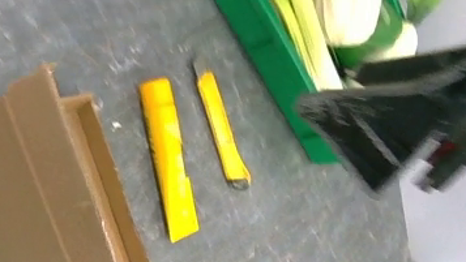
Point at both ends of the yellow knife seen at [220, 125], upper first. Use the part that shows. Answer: [197, 56] and [241, 190]
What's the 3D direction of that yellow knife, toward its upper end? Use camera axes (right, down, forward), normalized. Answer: x=-0.32, y=-0.94, z=-0.10
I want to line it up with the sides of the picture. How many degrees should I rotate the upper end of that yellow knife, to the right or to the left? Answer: Turn it right by 18 degrees.
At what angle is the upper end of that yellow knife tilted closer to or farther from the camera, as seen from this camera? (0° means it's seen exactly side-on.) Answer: Closer by 5 degrees.
